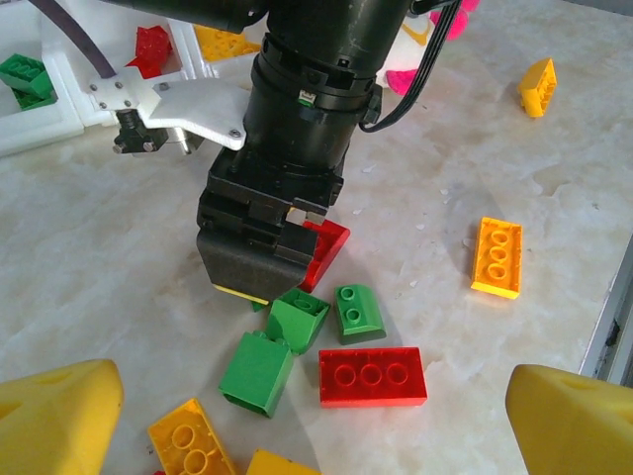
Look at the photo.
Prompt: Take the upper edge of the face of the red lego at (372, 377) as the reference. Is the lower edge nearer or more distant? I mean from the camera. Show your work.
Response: Normal (right, down, forward): [-0.06, -0.57, -0.82]
Result: nearer

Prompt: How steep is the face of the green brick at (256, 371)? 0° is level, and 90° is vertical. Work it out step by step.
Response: Normal (right, down, forward): [-0.05, -0.56, -0.83]
Up: [-0.03, -0.58, -0.82]
Result: 2°

